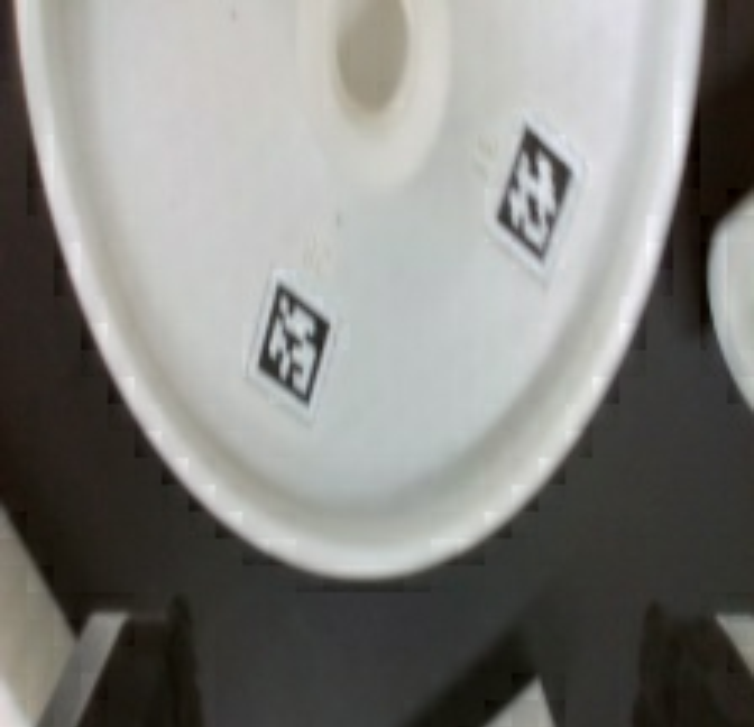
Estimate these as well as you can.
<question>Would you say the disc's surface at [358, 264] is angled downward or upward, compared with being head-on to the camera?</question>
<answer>Down.</answer>
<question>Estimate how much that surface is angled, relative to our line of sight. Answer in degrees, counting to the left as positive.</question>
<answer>-1</answer>
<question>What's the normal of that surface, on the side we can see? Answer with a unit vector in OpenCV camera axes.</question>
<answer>[0.06, 0.34, -0.94]</answer>
